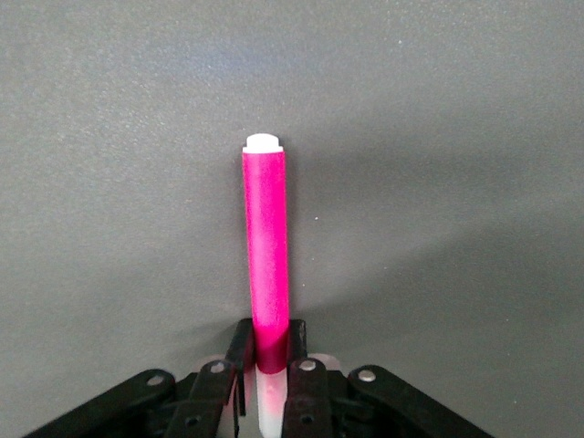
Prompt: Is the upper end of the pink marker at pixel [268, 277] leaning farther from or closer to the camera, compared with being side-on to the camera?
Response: Closer to the camera.

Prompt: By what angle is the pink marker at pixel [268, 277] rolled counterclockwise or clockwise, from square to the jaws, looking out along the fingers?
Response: 0 deg.

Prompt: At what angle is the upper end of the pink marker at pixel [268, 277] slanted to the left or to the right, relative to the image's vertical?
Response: 2 deg to the left.

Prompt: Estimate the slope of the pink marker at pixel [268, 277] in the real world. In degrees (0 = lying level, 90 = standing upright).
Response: 4 deg.

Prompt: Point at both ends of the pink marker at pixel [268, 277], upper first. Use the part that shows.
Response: [262, 133] and [275, 437]

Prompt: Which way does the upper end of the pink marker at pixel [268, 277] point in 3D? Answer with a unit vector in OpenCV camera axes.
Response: x=-0.02, y=-0.96, z=-0.29

